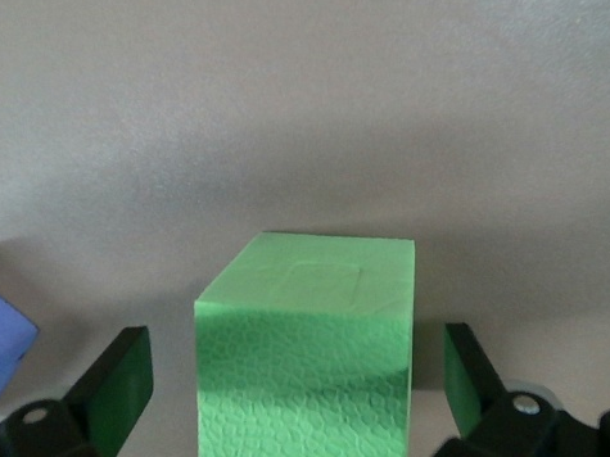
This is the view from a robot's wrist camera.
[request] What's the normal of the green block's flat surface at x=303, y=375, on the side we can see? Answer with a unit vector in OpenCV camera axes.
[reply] x=-0.25, y=0.25, z=-0.94
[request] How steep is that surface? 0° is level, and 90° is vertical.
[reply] 2°
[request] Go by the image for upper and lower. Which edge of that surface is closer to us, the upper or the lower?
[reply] Upper
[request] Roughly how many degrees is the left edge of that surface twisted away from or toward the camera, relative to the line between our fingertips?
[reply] Away by 12°
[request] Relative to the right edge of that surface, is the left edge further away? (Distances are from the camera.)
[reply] Yes
